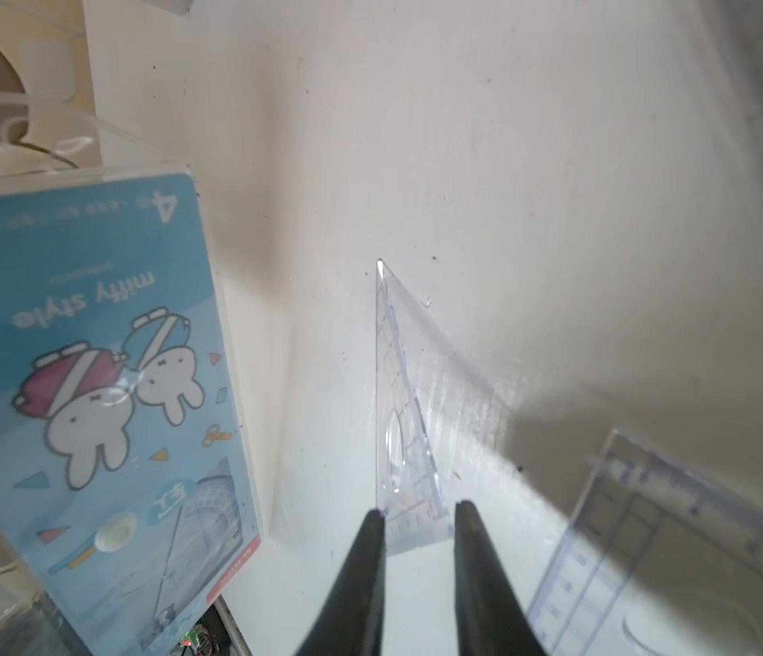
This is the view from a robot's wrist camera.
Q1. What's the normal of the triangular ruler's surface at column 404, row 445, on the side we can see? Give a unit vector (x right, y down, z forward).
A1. [-0.70, 0.19, -0.69]

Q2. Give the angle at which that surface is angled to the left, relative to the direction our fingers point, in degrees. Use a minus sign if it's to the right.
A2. 40

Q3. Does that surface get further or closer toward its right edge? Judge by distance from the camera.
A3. Closer.

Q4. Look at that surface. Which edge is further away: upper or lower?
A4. The lower edge.

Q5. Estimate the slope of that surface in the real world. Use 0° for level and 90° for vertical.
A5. 1 degree.

